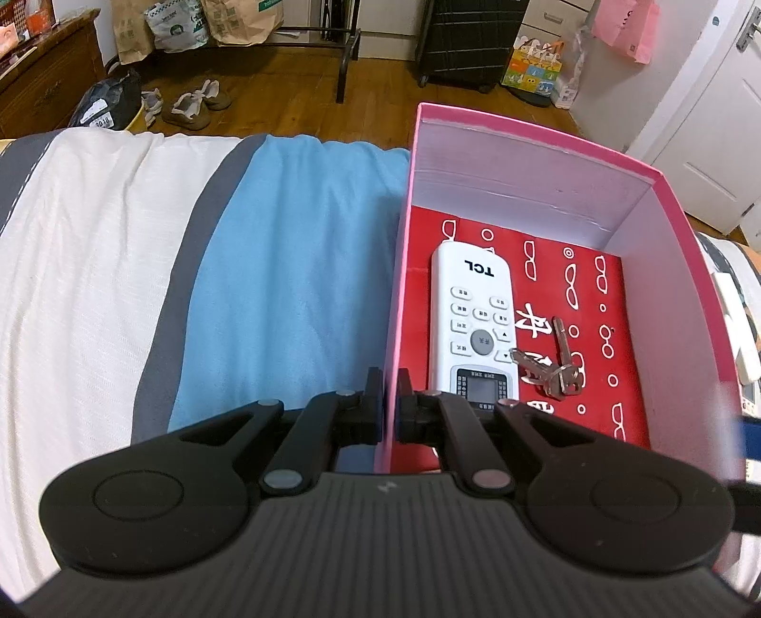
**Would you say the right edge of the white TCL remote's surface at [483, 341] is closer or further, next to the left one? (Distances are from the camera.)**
further

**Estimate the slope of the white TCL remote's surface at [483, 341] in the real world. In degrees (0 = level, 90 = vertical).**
5 degrees

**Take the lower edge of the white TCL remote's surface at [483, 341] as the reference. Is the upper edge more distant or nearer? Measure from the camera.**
more distant

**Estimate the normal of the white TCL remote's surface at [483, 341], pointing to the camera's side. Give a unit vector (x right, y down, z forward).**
(0.17, -0.39, -0.91)

